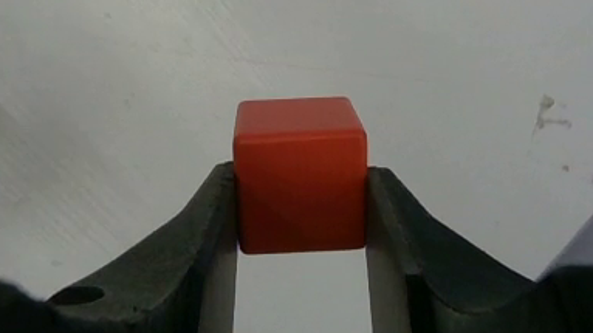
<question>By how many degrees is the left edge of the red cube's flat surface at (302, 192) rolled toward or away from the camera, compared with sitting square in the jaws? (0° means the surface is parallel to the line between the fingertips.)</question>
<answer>3° toward the camera</answer>
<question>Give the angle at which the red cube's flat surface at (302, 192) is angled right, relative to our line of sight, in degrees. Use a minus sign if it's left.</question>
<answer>3</answer>
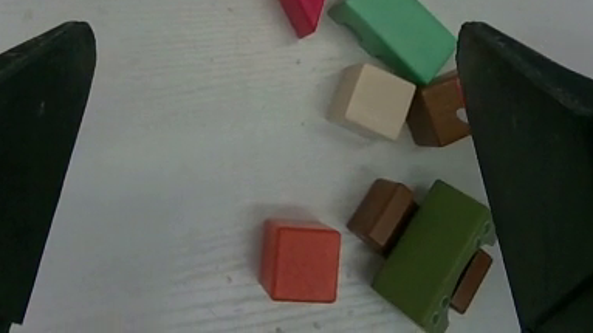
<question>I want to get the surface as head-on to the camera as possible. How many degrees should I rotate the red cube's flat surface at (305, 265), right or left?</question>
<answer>Turn it 18° left</answer>
